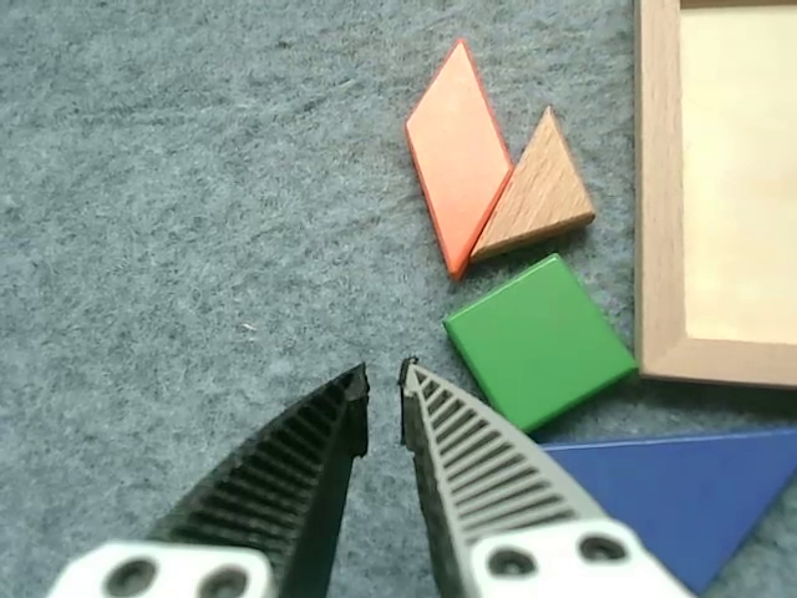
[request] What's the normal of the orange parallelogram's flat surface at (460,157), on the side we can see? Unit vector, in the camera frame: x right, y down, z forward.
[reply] [-0.19, -0.26, -0.95]
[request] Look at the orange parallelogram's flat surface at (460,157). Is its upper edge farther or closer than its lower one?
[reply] farther
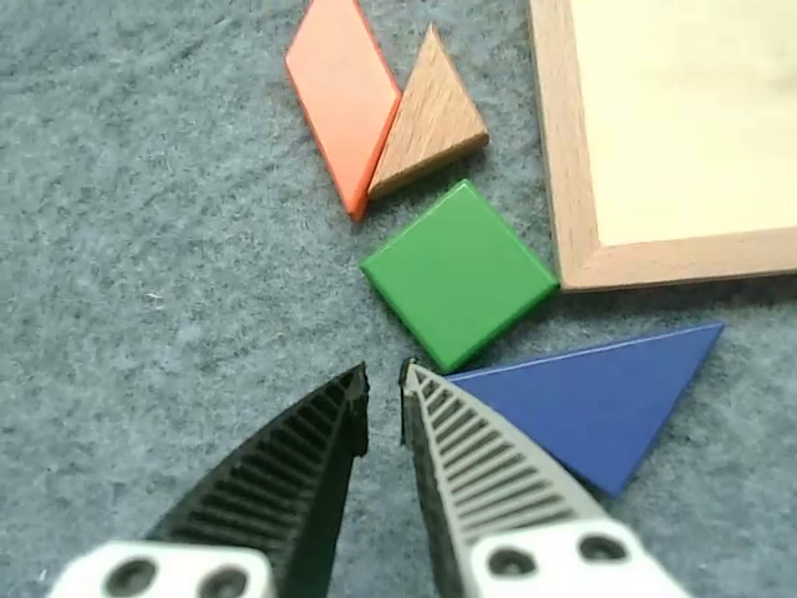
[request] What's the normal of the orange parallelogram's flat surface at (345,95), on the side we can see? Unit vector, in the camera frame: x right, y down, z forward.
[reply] [-0.16, -0.14, -0.98]
